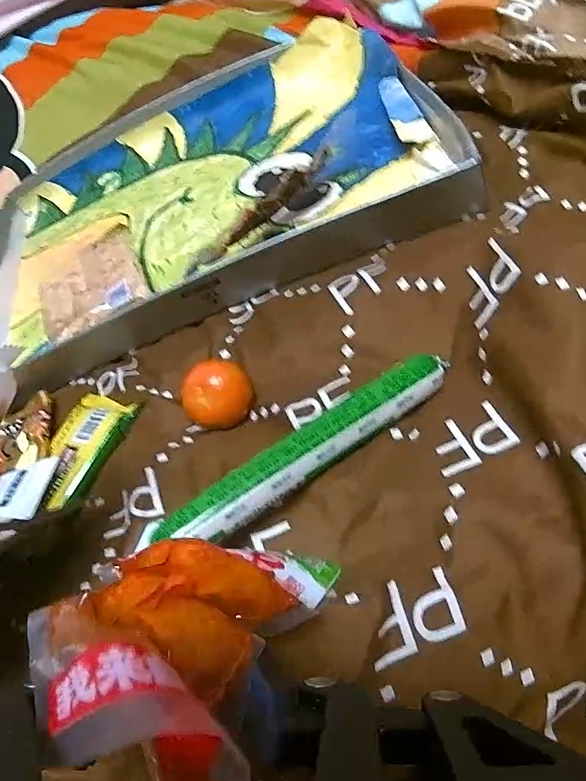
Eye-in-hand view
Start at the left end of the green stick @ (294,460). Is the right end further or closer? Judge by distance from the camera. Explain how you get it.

Ends: right (444,360); left (142,561)
Axis, left to right (right, down, forward): (0.82, -0.54, 0.20)
Result: further

